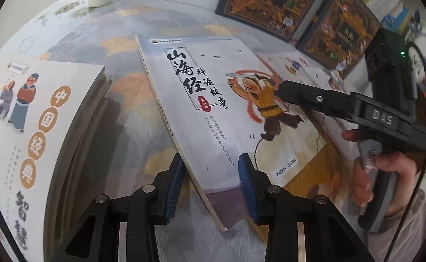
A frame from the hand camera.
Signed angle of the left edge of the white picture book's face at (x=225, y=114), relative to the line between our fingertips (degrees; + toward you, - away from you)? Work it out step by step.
Normal (right, down, forward): x=0.28, y=-0.47, z=-0.84
Line between the fingertips: x=1.00, y=0.00, z=0.02
Result: 15
